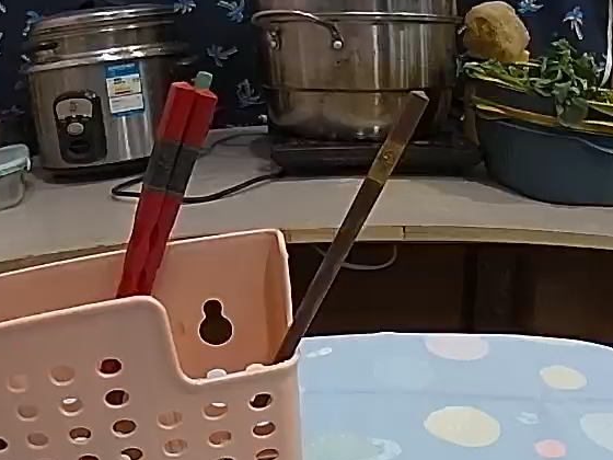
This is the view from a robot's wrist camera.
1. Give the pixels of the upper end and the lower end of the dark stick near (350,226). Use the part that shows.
(422,91) and (279,364)
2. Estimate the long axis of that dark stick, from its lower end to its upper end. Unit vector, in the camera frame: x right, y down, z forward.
(0.43, -0.87, -0.23)
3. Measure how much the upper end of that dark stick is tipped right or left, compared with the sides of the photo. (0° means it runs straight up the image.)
28° right
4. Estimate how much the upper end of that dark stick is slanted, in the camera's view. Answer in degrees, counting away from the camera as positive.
-12
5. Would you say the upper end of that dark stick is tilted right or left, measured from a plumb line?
right
